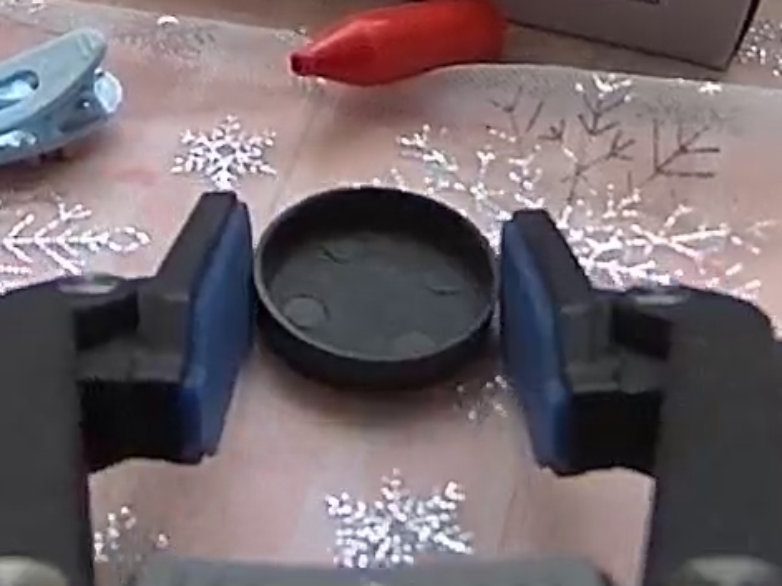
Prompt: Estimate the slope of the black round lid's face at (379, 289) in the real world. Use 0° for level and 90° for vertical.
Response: 4 deg

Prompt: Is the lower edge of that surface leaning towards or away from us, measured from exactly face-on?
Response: Towards

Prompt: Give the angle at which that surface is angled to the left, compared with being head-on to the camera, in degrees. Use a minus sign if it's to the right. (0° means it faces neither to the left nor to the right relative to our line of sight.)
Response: -4

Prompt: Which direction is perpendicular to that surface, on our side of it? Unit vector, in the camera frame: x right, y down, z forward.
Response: (0.05, -0.63, -0.77)

